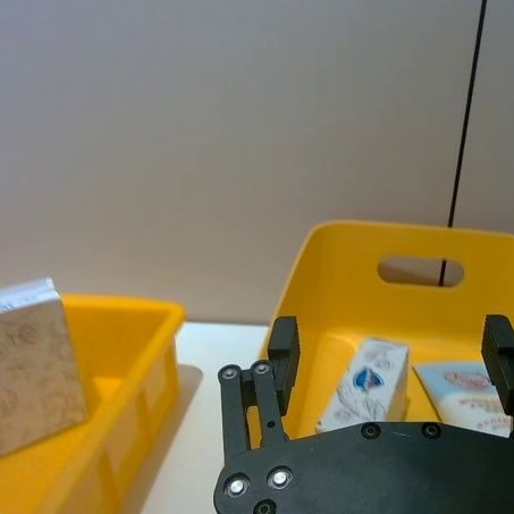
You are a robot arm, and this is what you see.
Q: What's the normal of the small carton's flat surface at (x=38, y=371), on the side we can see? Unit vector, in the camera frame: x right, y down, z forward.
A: x=0.46, y=0.34, z=-0.82
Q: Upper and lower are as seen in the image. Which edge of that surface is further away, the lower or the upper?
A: lower
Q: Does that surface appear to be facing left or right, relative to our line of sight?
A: right
